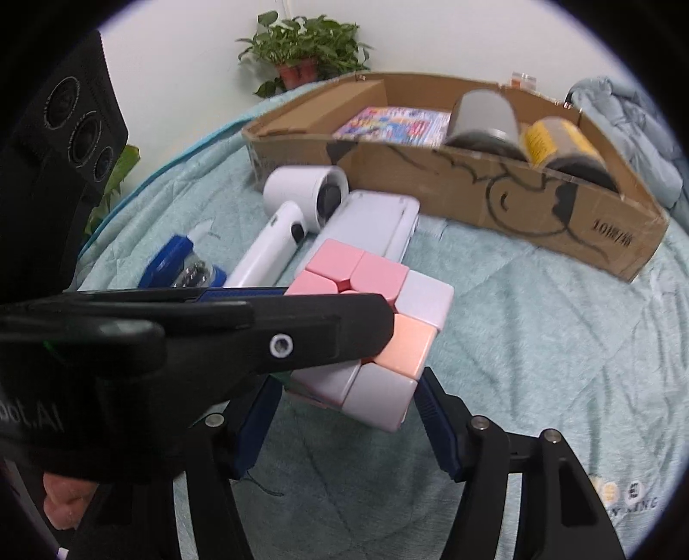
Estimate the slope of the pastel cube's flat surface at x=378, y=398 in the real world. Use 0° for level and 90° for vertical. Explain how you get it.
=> Normal (right, down, forward): x=-0.07, y=-0.33, z=-0.94
Up: x=-0.16, y=-0.63, z=-0.76
Result: 21°.
